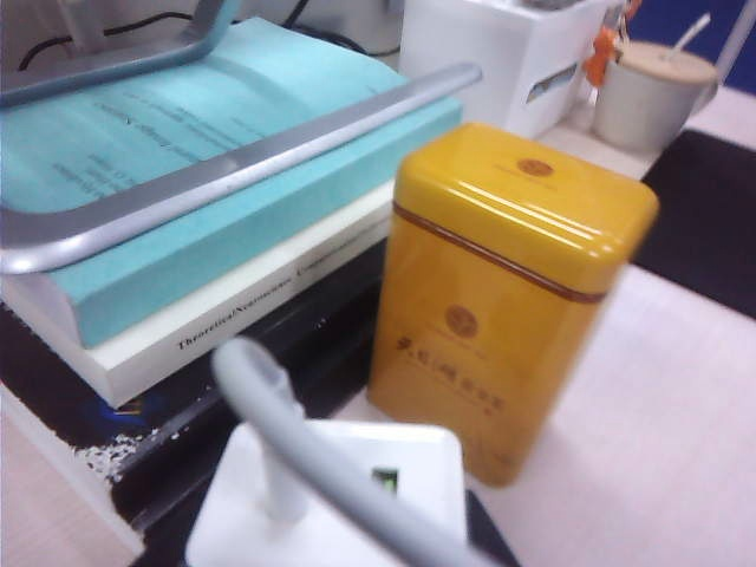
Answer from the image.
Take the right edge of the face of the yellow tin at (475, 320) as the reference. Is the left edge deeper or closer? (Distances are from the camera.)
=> Deeper
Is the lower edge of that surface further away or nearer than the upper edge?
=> Further away
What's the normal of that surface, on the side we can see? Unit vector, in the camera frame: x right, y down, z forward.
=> (-0.60, 0.48, -0.64)
